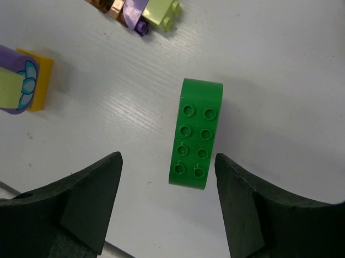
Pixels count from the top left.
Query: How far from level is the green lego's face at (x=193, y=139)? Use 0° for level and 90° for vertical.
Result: 2 degrees
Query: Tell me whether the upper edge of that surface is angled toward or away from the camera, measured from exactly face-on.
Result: toward
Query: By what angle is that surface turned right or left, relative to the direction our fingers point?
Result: 6 degrees left
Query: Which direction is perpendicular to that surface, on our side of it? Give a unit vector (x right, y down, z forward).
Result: [-0.11, 0.22, -0.97]
